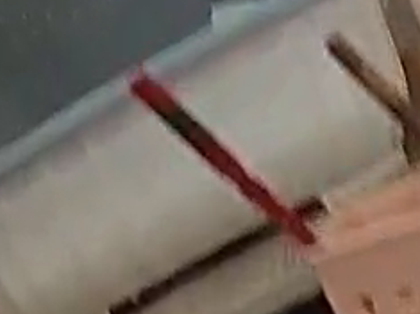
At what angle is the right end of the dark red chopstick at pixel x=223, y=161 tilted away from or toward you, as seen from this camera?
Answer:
away from me by 11°
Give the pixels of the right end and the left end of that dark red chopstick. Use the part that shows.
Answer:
x=314, y=246 and x=133, y=77
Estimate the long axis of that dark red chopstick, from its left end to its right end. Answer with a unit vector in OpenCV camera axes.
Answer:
[0.73, 0.67, 0.17]
